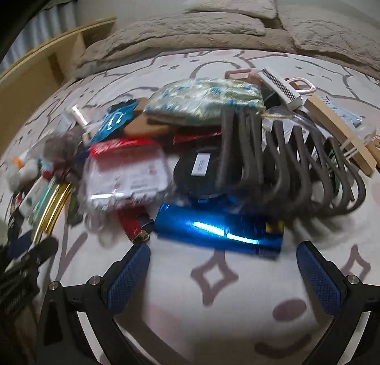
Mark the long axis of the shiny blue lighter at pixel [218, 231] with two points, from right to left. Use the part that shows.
[282, 241] and [156, 217]

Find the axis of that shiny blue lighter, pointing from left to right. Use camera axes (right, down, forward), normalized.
(0.93, 0.14, -0.34)

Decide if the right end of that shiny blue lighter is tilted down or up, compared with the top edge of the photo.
Down

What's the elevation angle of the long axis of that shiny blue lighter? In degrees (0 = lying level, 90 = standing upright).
1°

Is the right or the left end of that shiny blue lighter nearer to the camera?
Right

